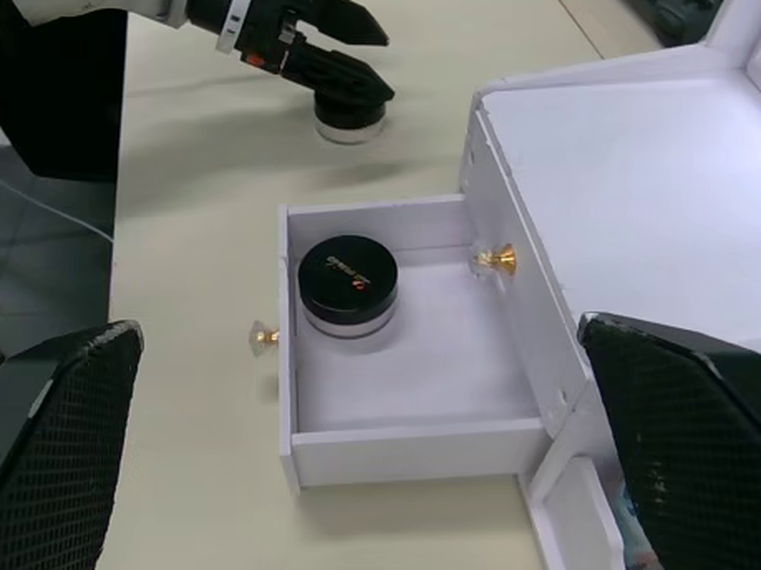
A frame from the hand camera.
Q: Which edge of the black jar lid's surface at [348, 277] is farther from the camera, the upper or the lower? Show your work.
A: Normal (right, down, forward): (0.04, -0.58, -0.82)
Result: Upper.
